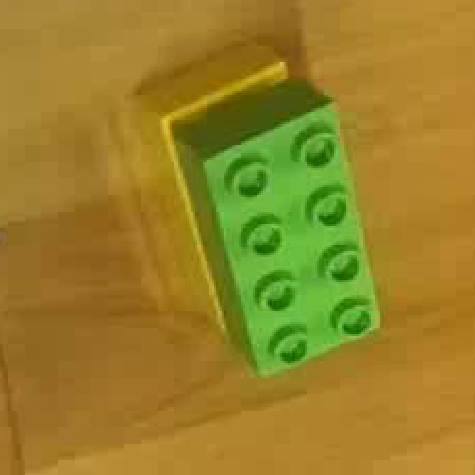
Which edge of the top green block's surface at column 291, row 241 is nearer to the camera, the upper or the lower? upper
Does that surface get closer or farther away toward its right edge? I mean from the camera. farther away
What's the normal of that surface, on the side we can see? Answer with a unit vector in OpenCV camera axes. x=0.38, y=0.40, z=-0.83
